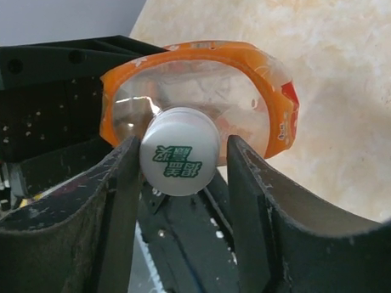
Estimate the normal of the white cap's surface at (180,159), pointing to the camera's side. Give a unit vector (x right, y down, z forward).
[-0.03, 0.33, -0.94]
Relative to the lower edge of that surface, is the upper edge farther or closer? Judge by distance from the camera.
Closer.
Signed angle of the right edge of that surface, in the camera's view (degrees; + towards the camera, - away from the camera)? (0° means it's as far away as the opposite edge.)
4
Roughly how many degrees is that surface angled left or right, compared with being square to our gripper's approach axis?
Left by 3 degrees.
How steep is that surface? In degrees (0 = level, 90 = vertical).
57 degrees.
